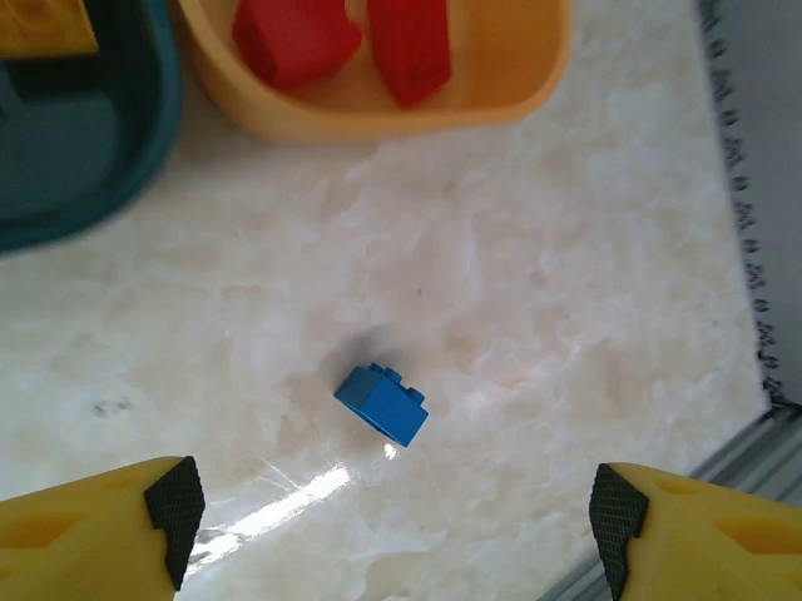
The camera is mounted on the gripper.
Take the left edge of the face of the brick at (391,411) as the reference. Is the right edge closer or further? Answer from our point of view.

further

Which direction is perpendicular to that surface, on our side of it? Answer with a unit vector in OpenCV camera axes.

x=0.44, y=-0.05, z=-0.90

